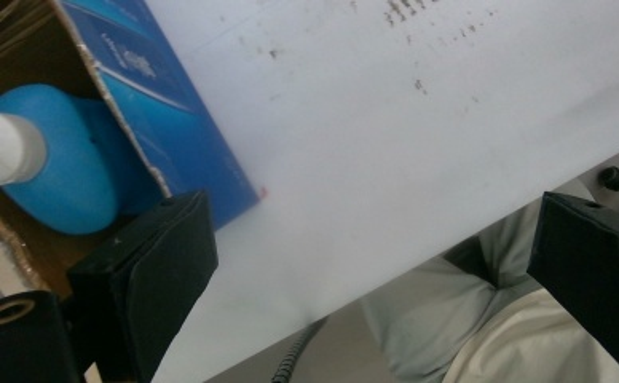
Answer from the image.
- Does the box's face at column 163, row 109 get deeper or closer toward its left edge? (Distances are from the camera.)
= closer
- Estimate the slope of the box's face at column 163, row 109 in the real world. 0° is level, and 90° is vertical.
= 89°
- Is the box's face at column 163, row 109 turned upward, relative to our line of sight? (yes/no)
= yes
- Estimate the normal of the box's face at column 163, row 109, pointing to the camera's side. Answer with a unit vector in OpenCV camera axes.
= x=0.89, y=-0.45, z=-0.09
